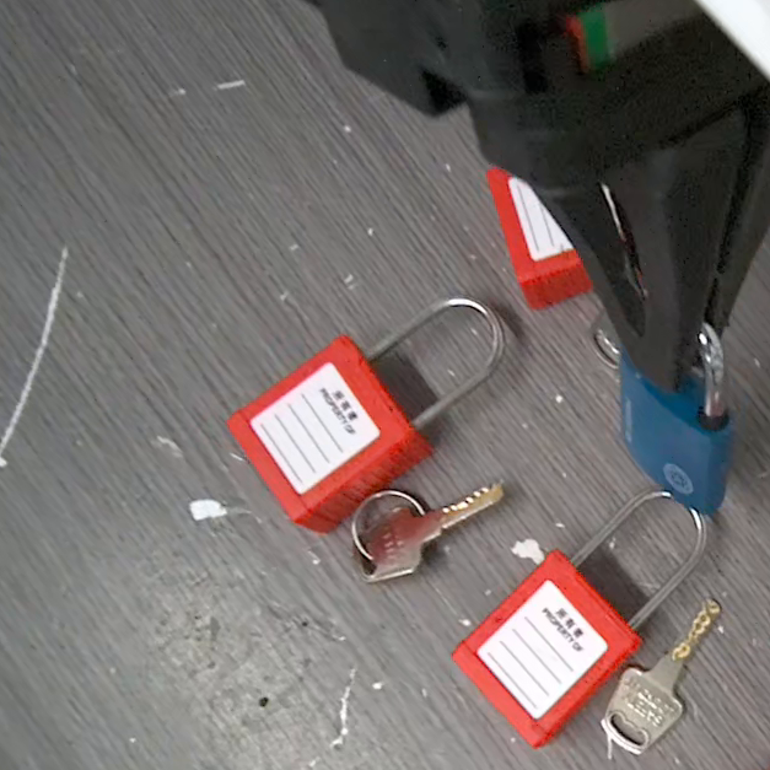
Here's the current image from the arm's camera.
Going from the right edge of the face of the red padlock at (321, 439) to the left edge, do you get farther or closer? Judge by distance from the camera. farther
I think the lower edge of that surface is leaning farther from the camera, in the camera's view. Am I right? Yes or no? no
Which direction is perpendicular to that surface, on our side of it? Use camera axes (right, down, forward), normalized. x=-0.35, y=-0.30, z=-0.89
